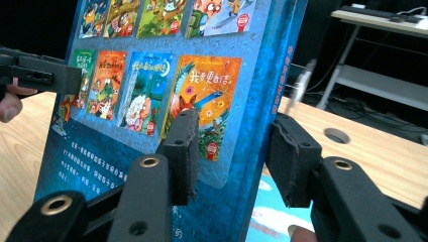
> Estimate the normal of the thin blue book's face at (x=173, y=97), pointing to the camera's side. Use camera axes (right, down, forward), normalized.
[-0.52, -0.12, -0.85]
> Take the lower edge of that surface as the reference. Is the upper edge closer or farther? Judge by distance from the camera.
Farther
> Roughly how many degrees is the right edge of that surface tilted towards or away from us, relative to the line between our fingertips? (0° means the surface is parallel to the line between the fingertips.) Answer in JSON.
{"direction": "towards", "degrees": 32}
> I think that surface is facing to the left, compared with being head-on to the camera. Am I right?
Yes
